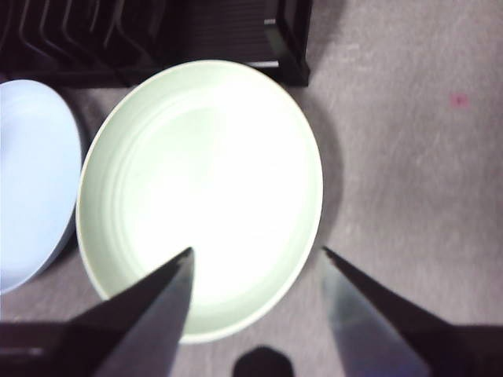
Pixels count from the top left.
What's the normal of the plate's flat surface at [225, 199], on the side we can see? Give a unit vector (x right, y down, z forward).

(-0.36, -0.17, -0.92)

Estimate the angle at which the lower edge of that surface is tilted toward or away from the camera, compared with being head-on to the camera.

9 deg toward

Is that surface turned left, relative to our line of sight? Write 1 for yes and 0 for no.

1

